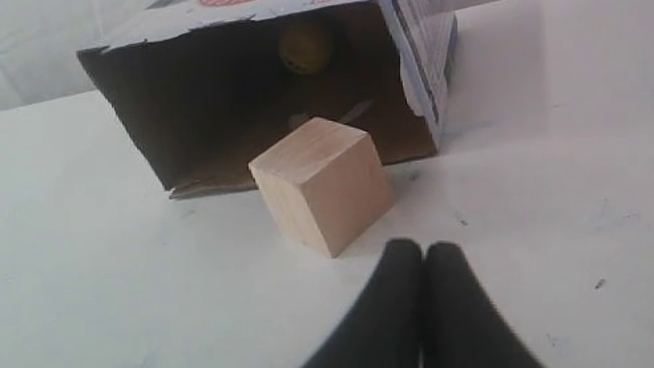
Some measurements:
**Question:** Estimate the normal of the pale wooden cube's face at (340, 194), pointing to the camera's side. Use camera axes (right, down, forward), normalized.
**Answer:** x=0.61, y=0.24, z=-0.75

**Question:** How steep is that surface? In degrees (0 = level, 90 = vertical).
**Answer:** 88 degrees

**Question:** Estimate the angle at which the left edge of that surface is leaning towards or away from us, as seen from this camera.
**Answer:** 40 degrees towards

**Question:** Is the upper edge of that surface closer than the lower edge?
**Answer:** yes

